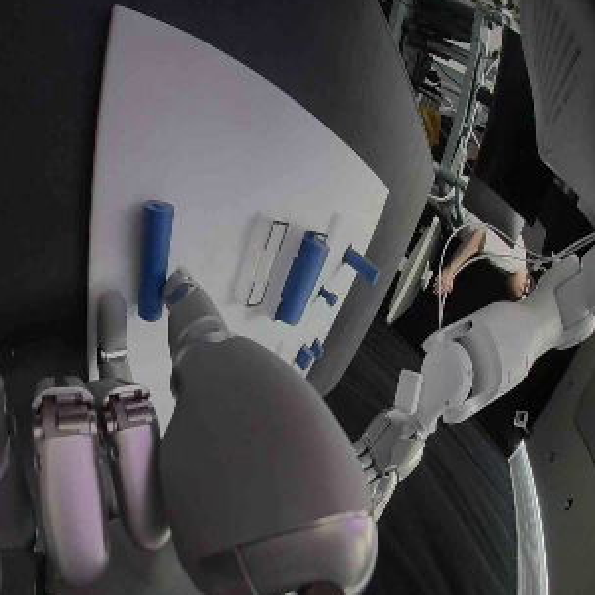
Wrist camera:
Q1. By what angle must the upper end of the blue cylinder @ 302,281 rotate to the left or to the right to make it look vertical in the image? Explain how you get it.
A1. Ends: upper 319,236; lower 283,324
Result: Turn it left by 22°.

